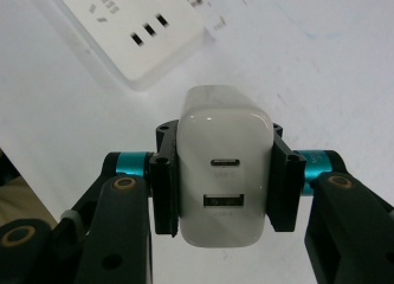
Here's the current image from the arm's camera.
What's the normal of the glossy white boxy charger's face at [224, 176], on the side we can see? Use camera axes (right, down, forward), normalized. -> (0.01, 0.29, -0.96)
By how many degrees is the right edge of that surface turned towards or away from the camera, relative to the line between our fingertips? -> towards the camera by 1 deg
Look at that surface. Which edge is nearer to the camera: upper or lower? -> the upper edge
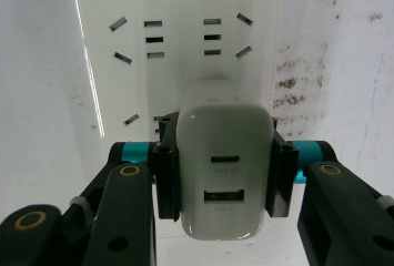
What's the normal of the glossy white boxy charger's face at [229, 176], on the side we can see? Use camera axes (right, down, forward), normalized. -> (0.11, 0.33, -0.94)
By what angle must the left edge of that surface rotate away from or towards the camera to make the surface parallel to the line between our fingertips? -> turn it away from the camera by 5 deg
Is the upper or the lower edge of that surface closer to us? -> the upper edge
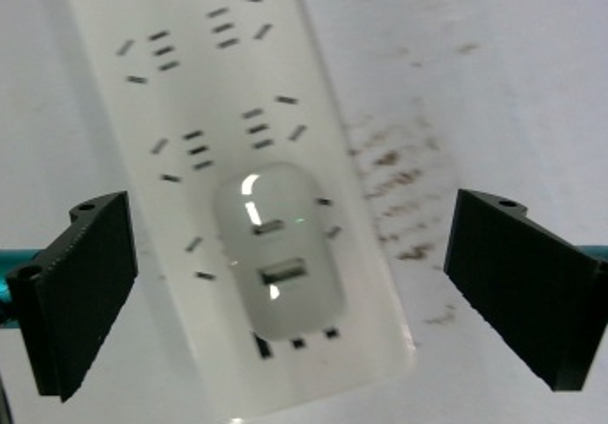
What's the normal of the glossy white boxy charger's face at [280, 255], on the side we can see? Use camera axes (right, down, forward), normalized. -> (0.06, 0.04, -1.00)
